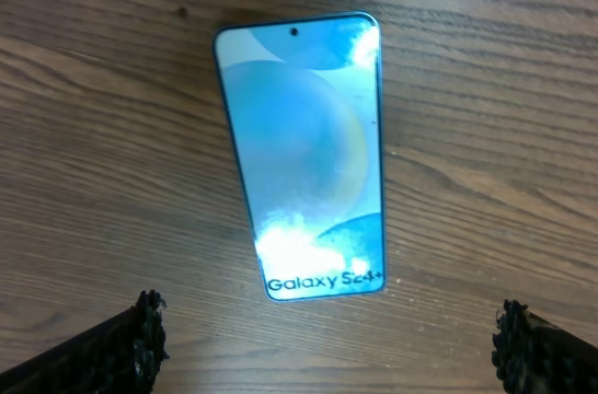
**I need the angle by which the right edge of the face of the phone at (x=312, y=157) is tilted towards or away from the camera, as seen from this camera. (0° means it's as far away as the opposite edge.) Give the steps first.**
Normal (right, down, forward): (-0.05, 0.44, -0.90)
Result: 1 degree towards the camera.

